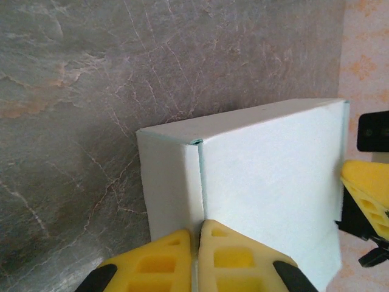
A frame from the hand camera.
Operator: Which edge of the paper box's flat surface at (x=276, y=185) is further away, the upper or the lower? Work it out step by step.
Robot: Normal (right, down, forward): (0.65, 0.11, -0.75)
Result: The lower edge
